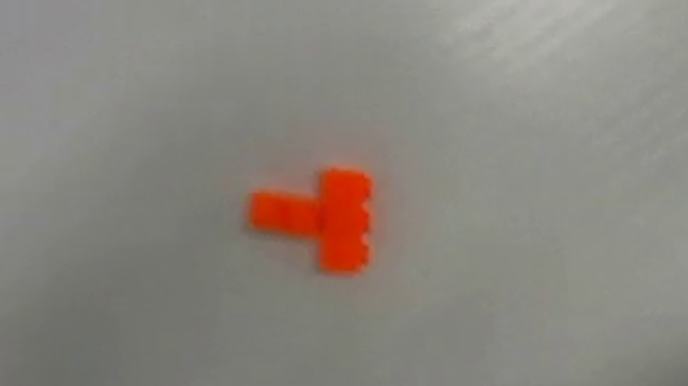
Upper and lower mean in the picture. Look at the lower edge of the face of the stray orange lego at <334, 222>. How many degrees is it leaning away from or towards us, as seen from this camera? Away by 8°.
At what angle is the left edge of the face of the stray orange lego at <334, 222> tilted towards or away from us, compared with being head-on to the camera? Away by 2°.
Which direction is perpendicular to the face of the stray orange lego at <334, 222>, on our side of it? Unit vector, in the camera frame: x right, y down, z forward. [-0.03, 0.10, -0.99]
